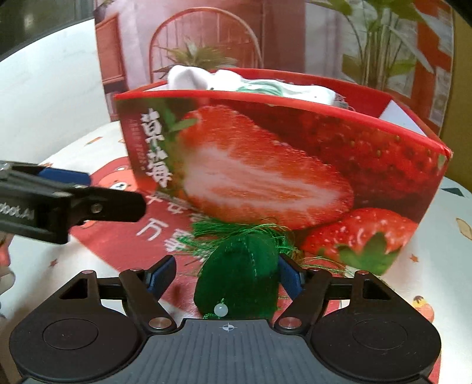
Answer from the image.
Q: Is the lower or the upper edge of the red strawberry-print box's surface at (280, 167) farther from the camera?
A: The lower edge.
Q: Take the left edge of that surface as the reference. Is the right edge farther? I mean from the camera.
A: No.
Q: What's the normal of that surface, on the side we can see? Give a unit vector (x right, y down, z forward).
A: [-0.47, 0.53, -0.71]
